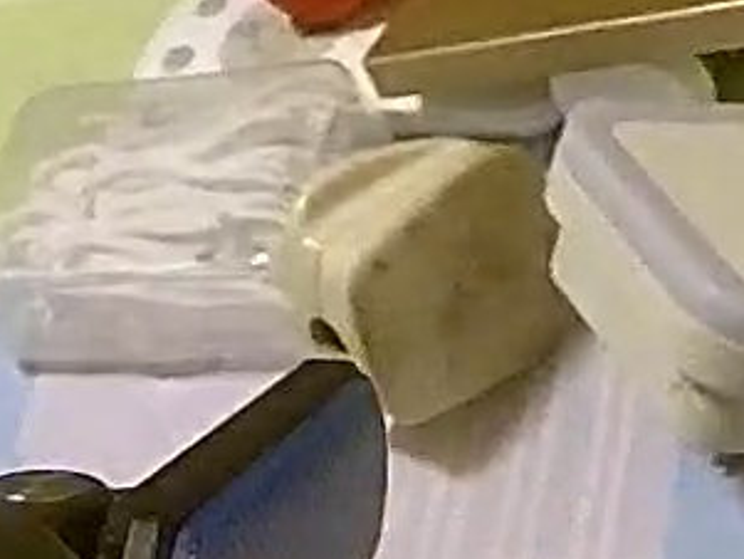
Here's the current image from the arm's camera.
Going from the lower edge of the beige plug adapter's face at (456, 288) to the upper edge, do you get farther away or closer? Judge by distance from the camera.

Closer

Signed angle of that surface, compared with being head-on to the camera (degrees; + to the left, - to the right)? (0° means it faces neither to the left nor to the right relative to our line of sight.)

-38

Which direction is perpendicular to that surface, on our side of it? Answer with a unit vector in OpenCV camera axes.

(0.57, 0.20, -0.80)

